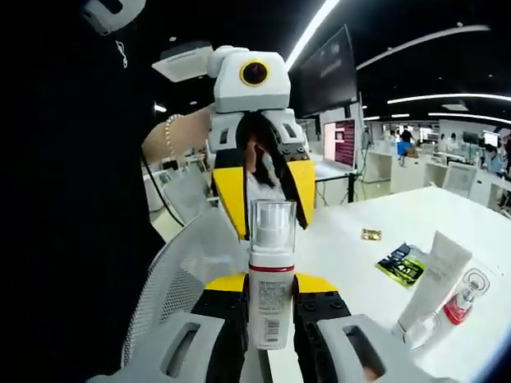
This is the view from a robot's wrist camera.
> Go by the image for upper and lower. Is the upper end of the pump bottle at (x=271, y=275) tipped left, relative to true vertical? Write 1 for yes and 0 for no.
0
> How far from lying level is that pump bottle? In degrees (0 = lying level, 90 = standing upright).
68°
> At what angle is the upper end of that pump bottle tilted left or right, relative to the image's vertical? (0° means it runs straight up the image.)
3° right
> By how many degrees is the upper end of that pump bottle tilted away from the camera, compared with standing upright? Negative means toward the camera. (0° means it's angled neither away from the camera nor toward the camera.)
19
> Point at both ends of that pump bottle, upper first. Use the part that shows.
(x=275, y=199) and (x=267, y=349)
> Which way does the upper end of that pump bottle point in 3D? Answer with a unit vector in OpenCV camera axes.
(0.06, -1.00, 0.08)
